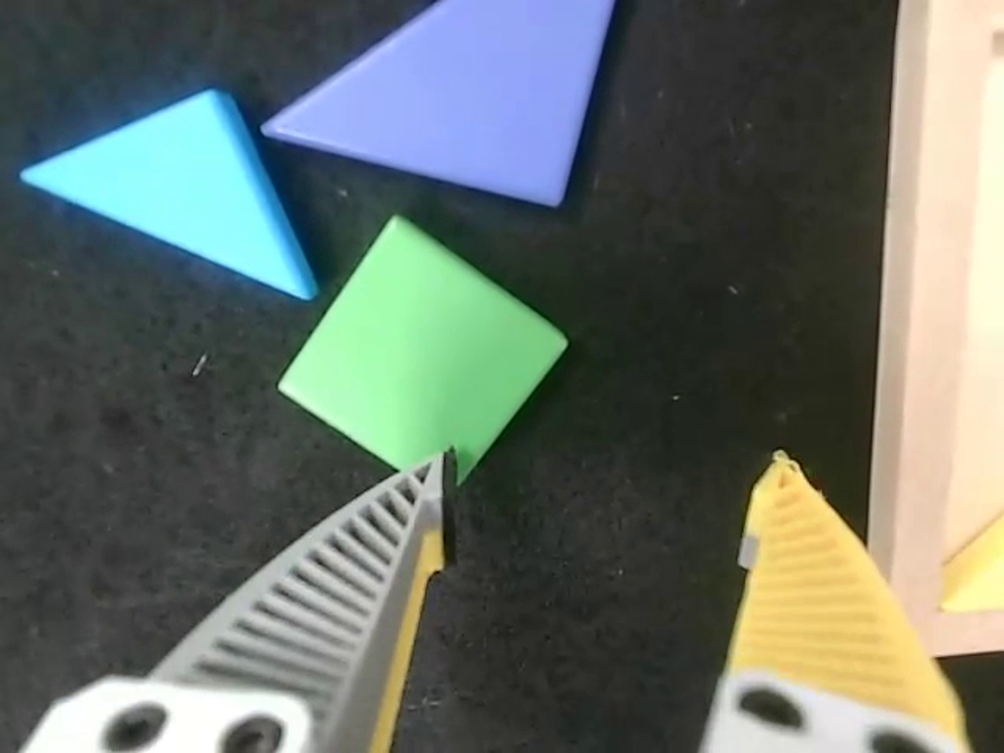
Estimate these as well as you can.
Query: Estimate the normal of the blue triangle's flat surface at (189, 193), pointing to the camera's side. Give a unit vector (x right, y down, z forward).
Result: x=0.01, y=0.32, z=-0.95
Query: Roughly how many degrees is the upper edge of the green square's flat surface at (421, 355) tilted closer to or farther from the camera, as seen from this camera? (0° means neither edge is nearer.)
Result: closer by 16 degrees
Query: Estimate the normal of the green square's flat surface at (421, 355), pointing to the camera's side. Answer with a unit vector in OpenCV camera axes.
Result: x=0.02, y=0.30, z=-0.95
